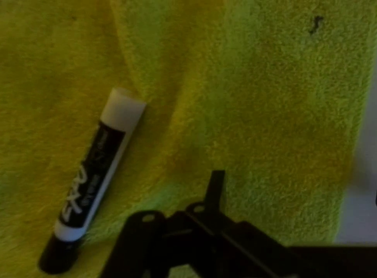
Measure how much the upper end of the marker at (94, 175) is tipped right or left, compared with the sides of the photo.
24 degrees right.
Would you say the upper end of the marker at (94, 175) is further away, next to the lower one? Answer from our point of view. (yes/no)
No.
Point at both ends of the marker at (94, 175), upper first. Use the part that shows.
(131, 92) and (50, 274)
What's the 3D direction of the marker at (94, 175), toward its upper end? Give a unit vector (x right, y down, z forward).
(0.42, -0.88, -0.23)
